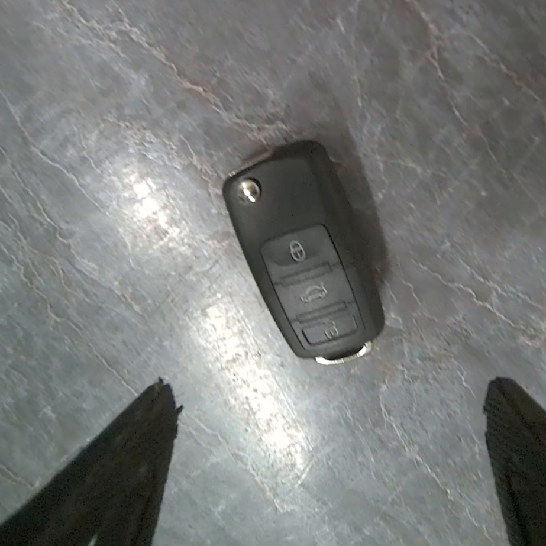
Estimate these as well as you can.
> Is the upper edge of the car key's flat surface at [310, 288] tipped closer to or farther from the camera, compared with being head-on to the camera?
closer to the camera
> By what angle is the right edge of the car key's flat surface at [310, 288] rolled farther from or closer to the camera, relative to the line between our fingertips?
1 degree closer to the camera
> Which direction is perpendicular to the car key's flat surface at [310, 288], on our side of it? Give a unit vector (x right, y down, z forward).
x=-0.14, y=0.49, z=-0.86
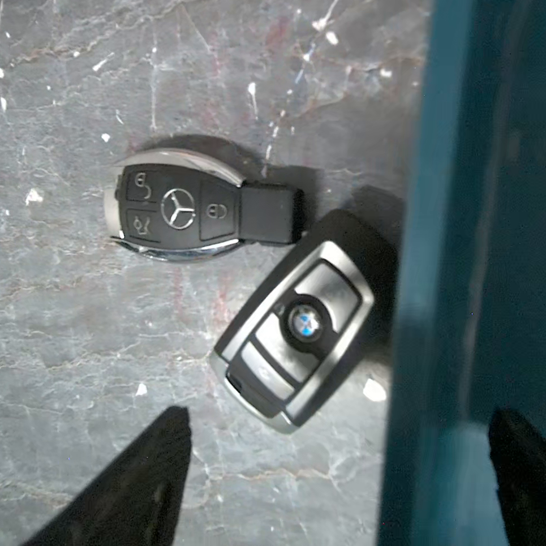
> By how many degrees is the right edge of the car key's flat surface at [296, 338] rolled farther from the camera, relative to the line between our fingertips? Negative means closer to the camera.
-16
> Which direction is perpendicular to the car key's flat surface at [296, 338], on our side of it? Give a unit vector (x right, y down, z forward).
x=-0.45, y=0.23, z=-0.86
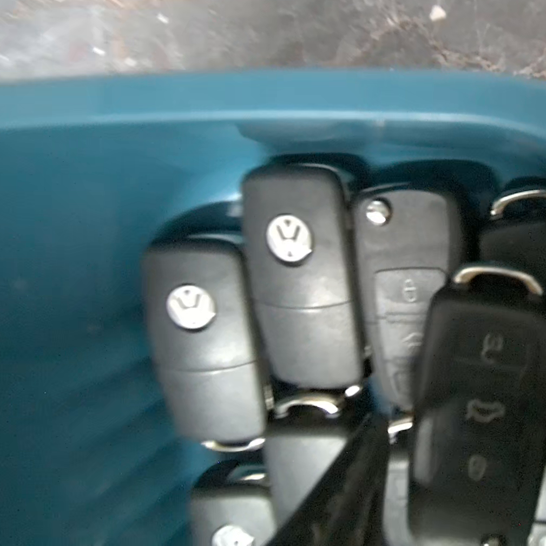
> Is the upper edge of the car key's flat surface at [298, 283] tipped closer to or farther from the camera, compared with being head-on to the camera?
closer to the camera
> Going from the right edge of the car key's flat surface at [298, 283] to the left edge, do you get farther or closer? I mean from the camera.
farther
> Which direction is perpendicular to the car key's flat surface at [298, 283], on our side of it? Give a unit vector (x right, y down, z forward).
x=-0.57, y=0.32, z=-0.75
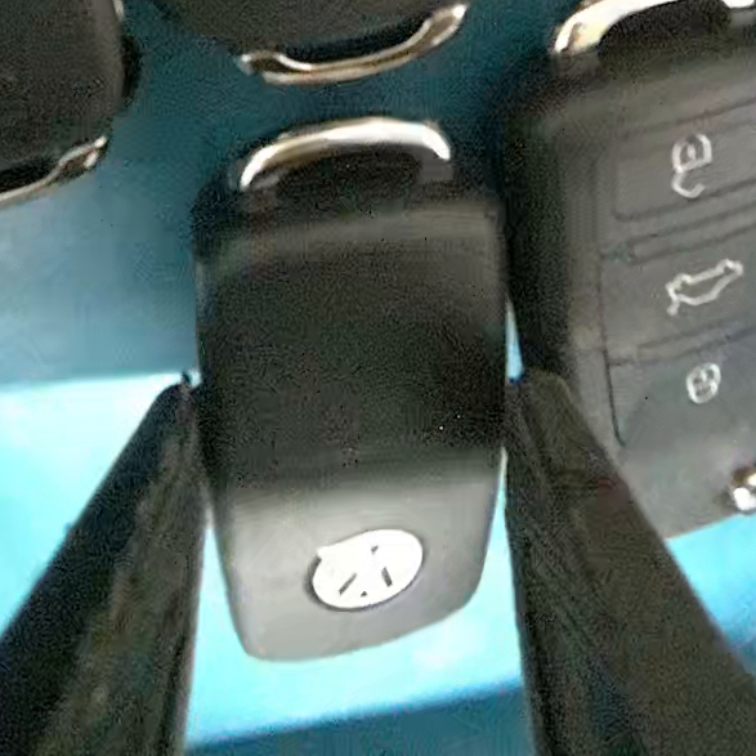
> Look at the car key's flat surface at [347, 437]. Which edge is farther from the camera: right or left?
the right edge
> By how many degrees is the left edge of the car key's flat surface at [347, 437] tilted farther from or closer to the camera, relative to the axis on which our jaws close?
8 degrees closer to the camera
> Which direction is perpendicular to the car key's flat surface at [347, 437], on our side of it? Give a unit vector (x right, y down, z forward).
x=0.16, y=0.66, z=-0.73
